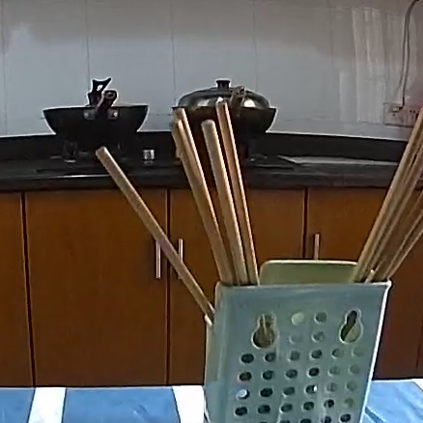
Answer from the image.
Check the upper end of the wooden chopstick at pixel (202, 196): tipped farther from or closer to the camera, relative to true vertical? closer
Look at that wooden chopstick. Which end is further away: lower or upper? lower
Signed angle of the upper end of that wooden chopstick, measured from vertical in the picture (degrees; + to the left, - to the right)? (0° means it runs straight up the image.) 17
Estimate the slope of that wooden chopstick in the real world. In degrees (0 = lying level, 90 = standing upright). 61 degrees
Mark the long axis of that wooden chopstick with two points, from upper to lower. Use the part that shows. (173, 109) and (228, 284)
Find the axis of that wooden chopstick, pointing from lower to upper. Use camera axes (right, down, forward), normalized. [-0.24, -0.82, -0.51]
